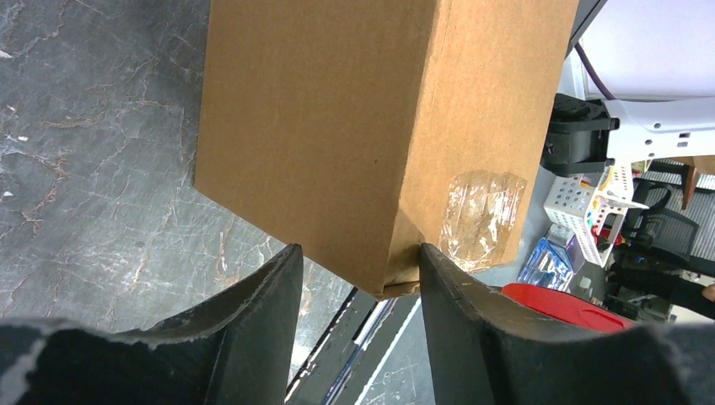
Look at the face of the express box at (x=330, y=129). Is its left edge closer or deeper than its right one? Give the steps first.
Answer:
Normal (right, down, forward): [-0.70, 0.04, -0.72]
Result: Deeper.
